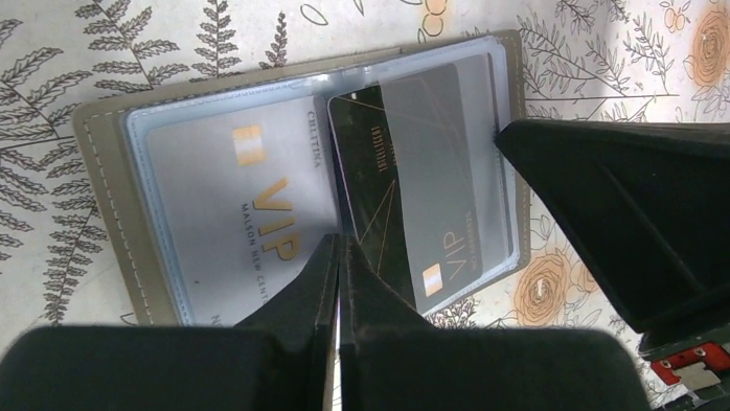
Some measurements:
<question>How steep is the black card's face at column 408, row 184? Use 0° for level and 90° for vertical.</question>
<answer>5°</answer>
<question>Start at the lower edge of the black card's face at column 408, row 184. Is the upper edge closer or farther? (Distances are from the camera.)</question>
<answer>closer</answer>
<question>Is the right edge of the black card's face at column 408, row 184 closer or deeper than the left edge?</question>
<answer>deeper</answer>
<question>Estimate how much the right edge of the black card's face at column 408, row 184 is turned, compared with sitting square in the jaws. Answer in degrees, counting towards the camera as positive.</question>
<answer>-32</answer>
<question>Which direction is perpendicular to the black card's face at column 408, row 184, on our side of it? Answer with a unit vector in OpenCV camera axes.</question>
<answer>(0.56, 0.18, -0.81)</answer>
